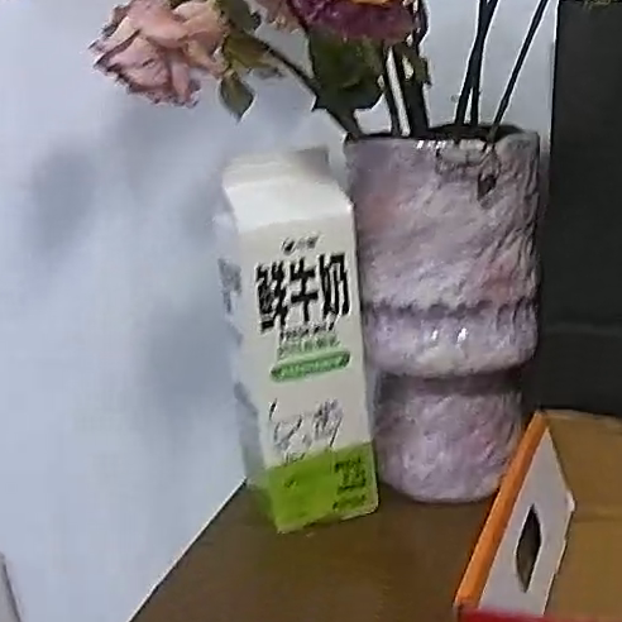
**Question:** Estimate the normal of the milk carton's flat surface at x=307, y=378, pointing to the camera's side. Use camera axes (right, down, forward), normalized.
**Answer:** (0.31, 0.21, -0.93)

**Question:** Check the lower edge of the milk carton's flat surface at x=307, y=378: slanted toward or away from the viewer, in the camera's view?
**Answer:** Away

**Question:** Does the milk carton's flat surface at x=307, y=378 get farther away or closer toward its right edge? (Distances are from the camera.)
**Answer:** Farther away

